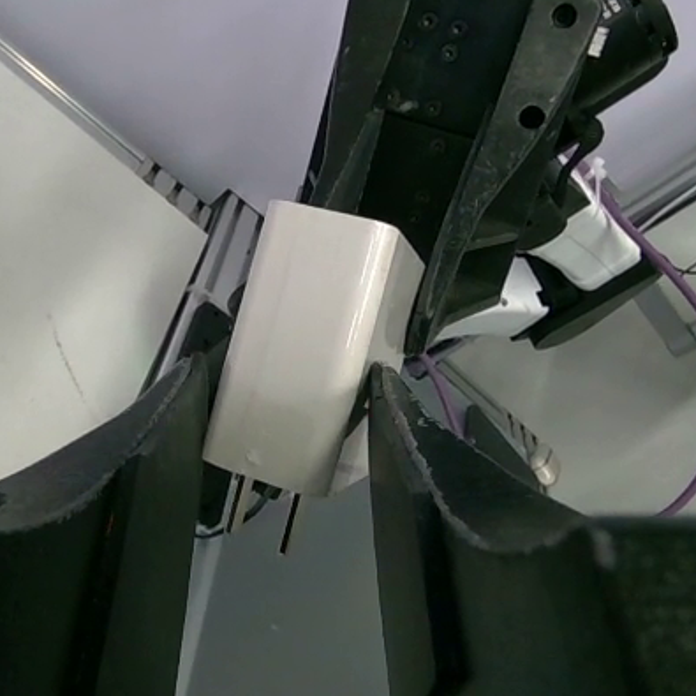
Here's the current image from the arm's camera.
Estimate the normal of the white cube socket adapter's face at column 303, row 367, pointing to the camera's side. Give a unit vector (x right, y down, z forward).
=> x=-0.20, y=-0.12, z=-0.97
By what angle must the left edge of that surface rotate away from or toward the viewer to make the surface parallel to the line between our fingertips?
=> Turn it 14° toward the viewer.
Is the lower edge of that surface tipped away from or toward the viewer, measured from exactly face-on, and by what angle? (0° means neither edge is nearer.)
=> 5° toward.
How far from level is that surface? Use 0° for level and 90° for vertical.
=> 67°.
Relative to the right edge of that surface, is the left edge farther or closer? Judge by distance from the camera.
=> Farther.
